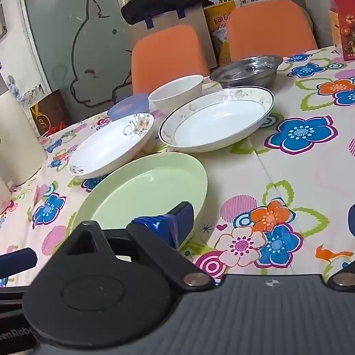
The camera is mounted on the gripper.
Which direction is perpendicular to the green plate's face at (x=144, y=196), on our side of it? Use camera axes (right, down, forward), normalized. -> x=-0.38, y=-0.74, z=-0.55
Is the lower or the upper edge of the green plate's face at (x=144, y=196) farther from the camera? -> the upper edge
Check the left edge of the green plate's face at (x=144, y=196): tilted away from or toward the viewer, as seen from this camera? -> away from the viewer
